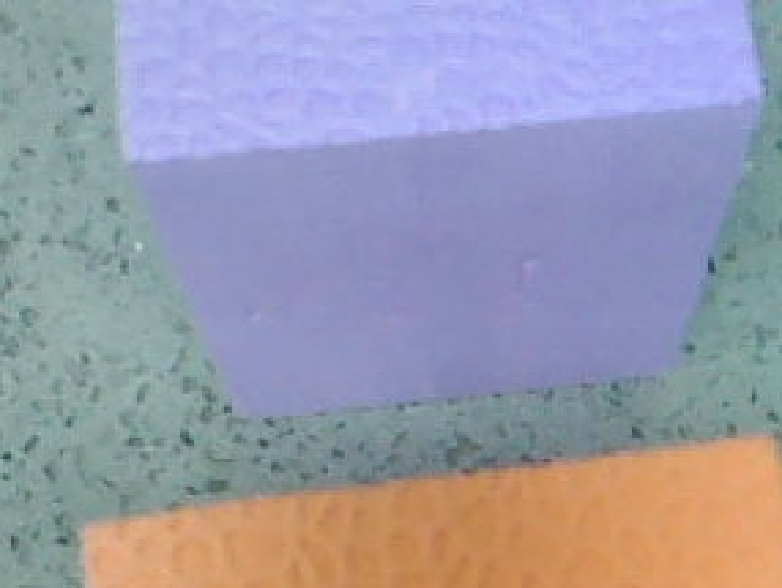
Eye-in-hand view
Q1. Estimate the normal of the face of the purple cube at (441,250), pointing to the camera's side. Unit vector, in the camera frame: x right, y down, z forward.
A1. [0.09, 0.88, -0.47]

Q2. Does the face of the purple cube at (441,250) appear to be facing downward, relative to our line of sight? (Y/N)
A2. Y

